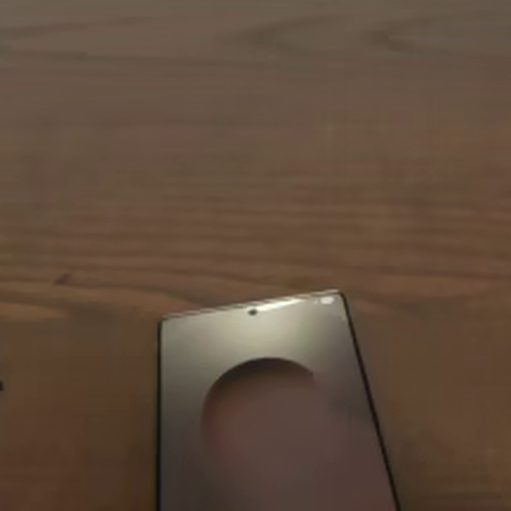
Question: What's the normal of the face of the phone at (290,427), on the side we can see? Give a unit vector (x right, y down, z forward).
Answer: [-0.06, -0.67, -0.74]

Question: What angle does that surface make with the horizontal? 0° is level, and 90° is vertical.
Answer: 4 degrees

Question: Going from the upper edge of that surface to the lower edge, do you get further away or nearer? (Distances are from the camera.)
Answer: nearer

